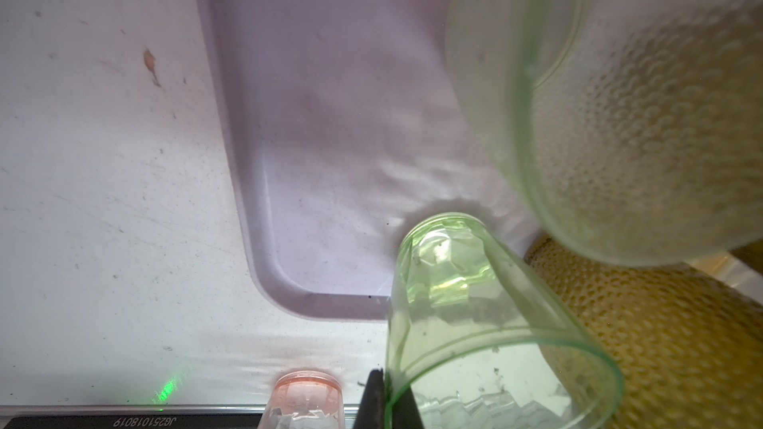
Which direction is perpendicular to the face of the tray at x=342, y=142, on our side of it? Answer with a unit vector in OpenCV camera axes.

x=0.07, y=0.52, z=-0.85

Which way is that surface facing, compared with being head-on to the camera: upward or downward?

Downward

